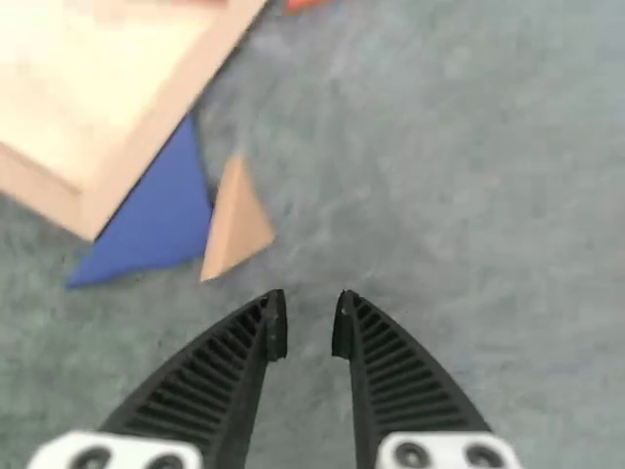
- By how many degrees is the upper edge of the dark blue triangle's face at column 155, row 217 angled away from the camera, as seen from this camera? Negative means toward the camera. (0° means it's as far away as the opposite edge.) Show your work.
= Normal (right, down, forward): (0.40, -0.09, -0.91)
Result: 7
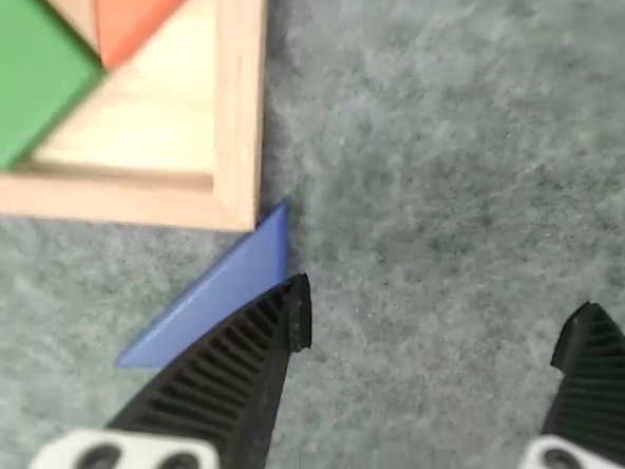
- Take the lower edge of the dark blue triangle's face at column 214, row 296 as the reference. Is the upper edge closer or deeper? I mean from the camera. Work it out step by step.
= Normal (right, down, forward): (-0.12, 0.34, -0.93)
Result: Closer
